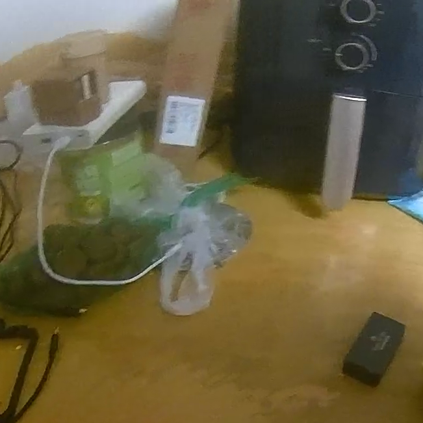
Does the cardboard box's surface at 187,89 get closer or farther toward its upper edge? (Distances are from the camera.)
closer
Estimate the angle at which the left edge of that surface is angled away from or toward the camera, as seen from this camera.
away from the camera by 3 deg
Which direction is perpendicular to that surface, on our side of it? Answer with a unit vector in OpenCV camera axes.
(0.00, 0.46, -0.89)
